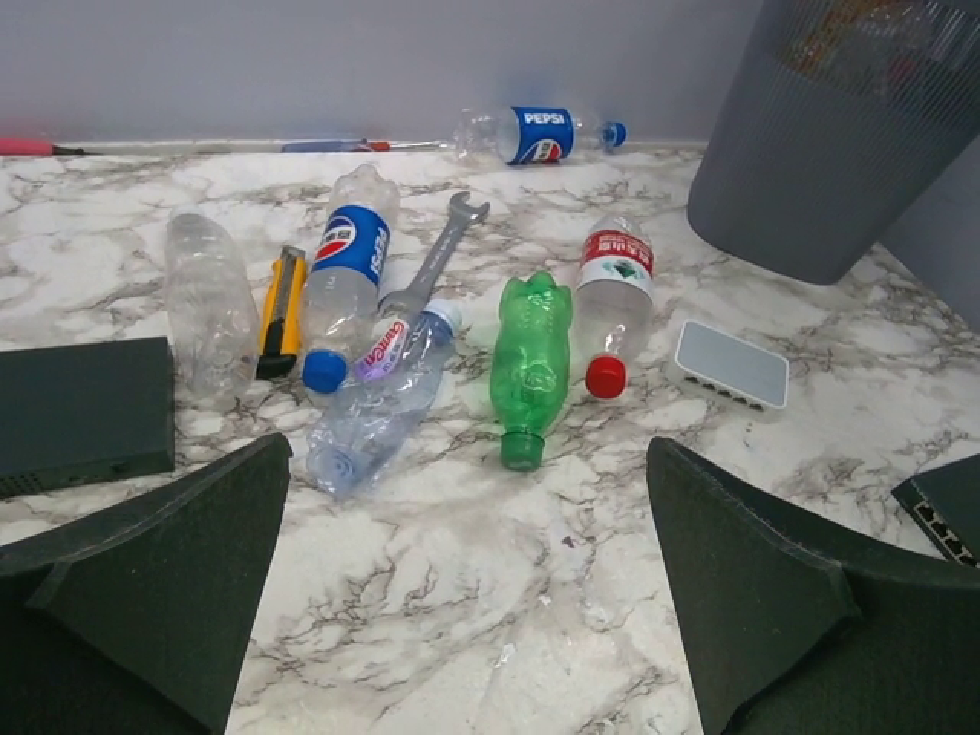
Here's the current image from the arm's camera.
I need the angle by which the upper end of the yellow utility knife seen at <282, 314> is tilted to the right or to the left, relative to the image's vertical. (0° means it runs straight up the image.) Right by 9 degrees
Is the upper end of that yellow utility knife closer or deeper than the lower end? Deeper
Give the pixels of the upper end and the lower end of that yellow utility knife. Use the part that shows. <293, 247> and <272, 380>
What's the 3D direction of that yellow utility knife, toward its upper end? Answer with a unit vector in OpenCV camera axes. (-0.11, -0.77, 0.63)
